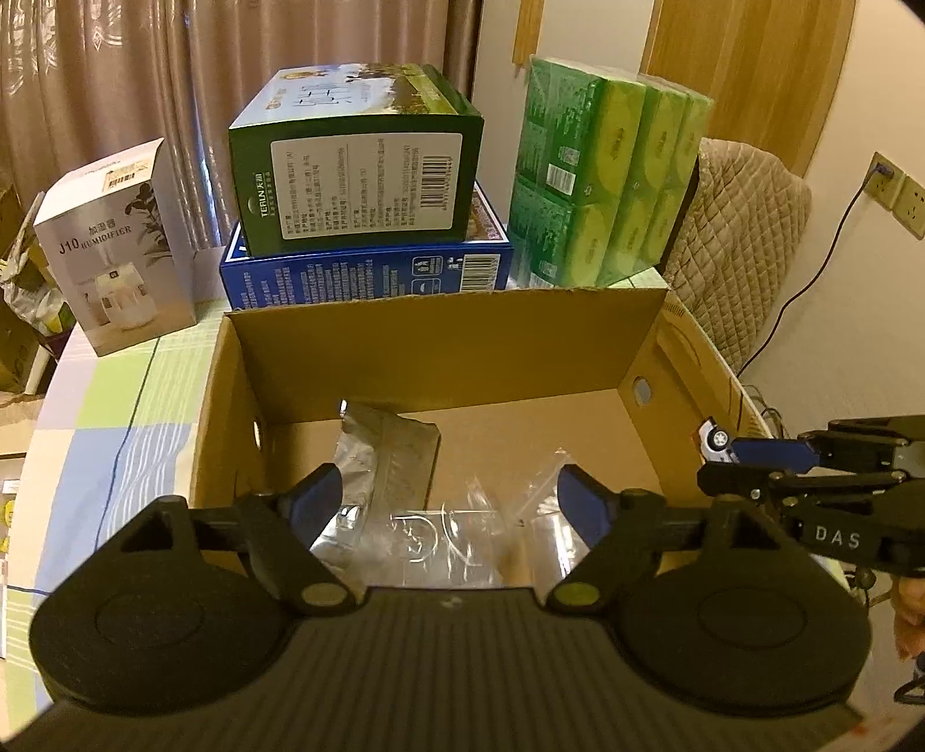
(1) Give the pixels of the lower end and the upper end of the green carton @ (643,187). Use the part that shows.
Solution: (612,290) and (668,83)
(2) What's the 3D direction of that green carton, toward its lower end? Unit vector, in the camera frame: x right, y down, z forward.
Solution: [-0.03, 0.63, 0.77]
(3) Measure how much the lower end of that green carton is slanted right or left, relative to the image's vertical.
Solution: 15 deg left.
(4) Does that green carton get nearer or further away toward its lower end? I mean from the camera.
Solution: Further away.
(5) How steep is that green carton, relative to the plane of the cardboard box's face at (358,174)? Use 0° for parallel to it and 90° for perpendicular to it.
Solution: 0 deg.
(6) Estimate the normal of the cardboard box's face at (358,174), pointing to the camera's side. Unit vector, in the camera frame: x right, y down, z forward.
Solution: [0.21, 0.76, -0.61]
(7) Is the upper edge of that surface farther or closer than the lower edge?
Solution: Closer.
